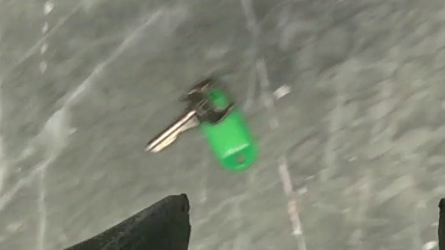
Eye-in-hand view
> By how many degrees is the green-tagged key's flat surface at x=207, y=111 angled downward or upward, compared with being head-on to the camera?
0°.
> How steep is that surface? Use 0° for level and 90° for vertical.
6°.
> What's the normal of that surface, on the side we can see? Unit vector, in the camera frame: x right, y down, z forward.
(0.02, 0.02, -1.00)
